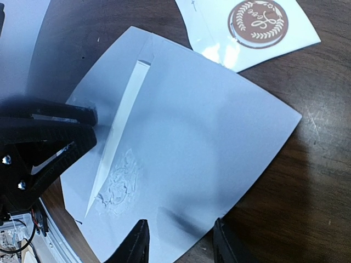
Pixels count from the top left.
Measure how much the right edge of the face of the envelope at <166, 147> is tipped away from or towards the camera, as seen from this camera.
towards the camera by 36°
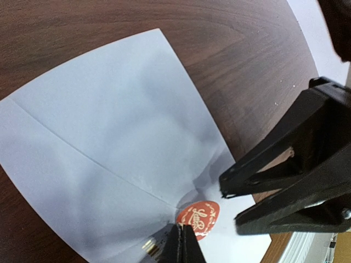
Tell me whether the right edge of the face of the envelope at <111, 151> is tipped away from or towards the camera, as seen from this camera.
away from the camera
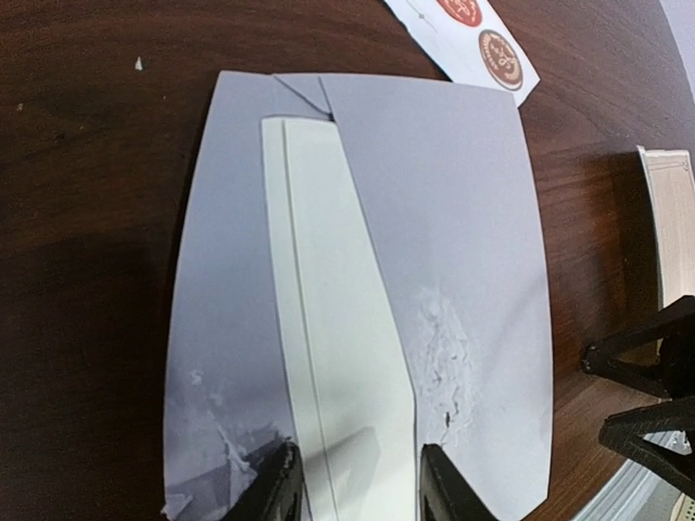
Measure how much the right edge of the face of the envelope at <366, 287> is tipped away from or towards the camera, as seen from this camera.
away from the camera by 28°
